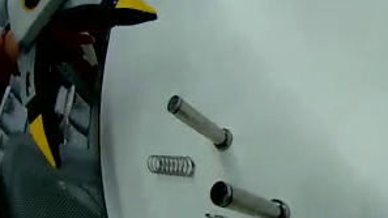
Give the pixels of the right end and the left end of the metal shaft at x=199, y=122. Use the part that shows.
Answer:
x=230, y=144 and x=168, y=100
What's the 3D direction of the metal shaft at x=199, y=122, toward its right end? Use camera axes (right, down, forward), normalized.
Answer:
(0.64, 0.45, 0.63)
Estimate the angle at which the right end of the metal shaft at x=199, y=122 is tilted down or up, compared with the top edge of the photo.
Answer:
36° down
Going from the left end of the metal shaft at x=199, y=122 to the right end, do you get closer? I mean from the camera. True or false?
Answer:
false
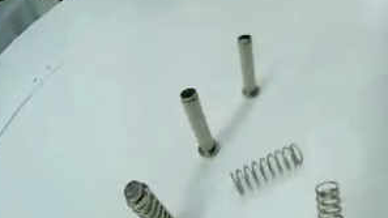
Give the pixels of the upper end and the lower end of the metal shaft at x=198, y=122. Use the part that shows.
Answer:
x=186, y=89 and x=212, y=156
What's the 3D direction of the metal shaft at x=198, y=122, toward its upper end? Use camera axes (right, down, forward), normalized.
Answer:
(-0.28, -0.71, -0.65)
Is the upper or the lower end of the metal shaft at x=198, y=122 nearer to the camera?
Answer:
the upper end
